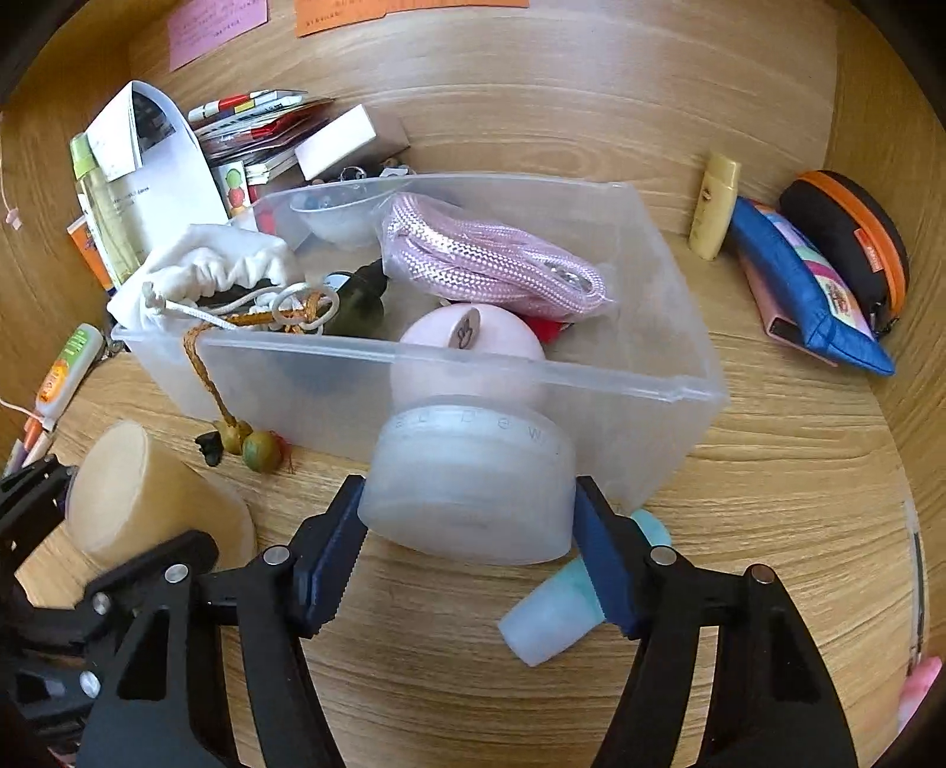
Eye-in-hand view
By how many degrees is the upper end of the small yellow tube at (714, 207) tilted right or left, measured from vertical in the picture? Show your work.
Ends: upper (725, 155); lower (701, 258)
Result: Right by 13 degrees

